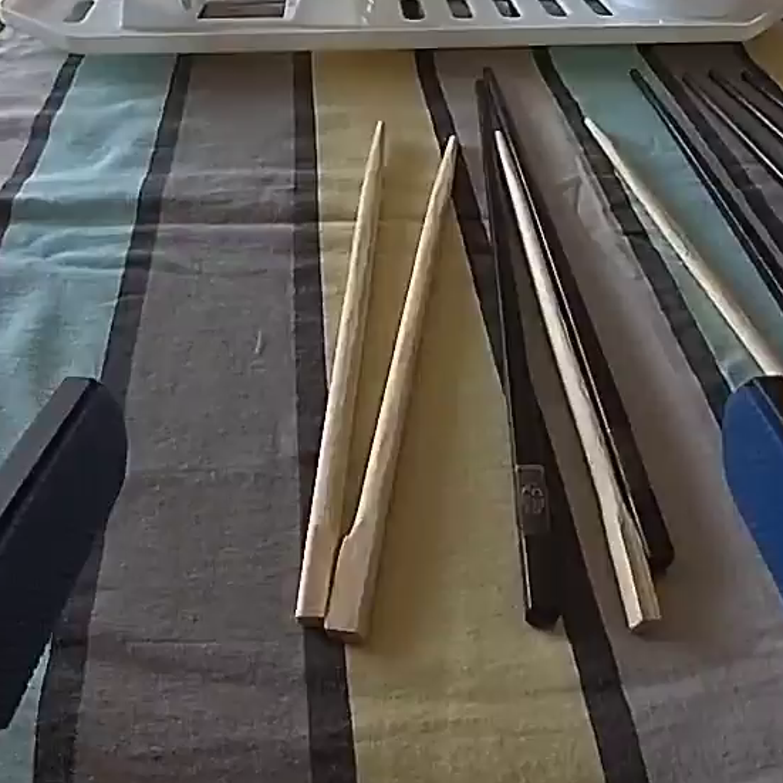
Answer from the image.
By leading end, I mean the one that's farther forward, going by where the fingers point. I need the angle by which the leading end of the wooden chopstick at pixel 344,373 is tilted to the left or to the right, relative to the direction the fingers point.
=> right by 2 deg
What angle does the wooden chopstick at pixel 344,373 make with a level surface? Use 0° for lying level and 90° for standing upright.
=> 0 deg
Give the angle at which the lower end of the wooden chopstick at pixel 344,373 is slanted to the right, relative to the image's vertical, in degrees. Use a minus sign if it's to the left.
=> -8
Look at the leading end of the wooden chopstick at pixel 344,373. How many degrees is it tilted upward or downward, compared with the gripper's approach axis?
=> up by 16 deg
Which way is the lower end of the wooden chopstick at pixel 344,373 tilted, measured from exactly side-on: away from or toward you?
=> toward
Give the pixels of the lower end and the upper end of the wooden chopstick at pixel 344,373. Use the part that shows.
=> 312,624 and 380,120
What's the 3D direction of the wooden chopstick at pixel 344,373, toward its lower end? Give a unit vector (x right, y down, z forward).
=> x=-0.06, y=0.73, z=-0.68
